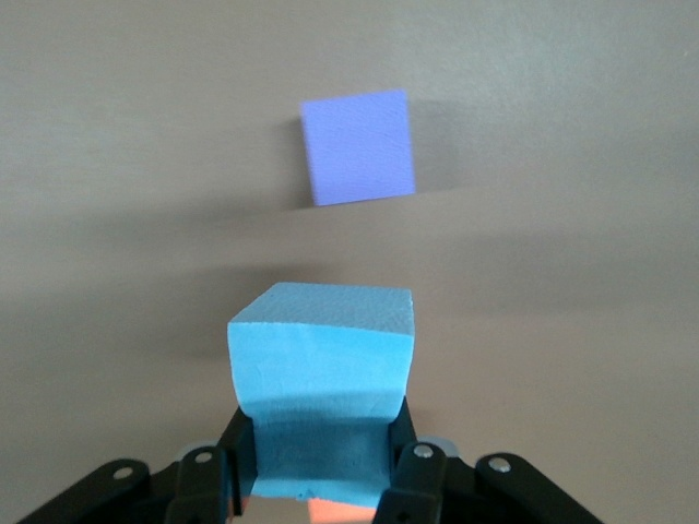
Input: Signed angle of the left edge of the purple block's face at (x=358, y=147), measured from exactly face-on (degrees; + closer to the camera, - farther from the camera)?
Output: 1
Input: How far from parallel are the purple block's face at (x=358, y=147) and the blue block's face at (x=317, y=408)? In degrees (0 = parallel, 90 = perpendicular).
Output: 7 degrees
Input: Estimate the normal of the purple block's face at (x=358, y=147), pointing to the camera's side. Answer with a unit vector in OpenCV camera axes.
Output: [0.00, 0.22, -0.98]
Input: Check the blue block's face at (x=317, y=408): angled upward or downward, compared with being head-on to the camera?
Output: Down
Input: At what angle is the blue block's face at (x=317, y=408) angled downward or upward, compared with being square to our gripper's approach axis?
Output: 3 degrees down
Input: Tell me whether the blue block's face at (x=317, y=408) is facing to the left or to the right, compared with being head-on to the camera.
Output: Left
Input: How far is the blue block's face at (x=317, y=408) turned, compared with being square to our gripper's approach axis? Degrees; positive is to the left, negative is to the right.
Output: 7
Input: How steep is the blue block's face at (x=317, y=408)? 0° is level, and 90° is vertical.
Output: 9 degrees
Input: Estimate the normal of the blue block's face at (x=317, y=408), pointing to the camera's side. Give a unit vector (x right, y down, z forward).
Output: [-0.12, 0.16, -0.98]
